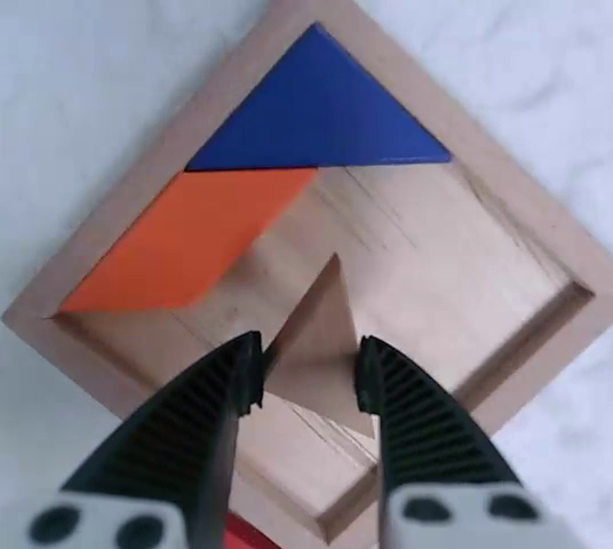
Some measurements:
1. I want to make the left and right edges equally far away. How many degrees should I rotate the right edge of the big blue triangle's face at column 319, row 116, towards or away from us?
0 degrees
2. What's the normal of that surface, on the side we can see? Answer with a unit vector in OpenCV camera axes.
x=-0.02, y=0.17, z=-0.99
